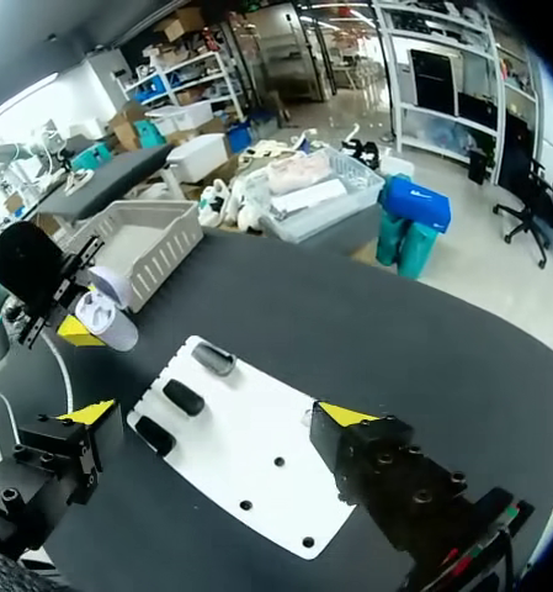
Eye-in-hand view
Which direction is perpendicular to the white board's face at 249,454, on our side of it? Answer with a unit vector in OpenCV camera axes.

x=-0.15, y=-0.62, z=-0.77

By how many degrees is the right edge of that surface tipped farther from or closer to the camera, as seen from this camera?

12 degrees closer to the camera

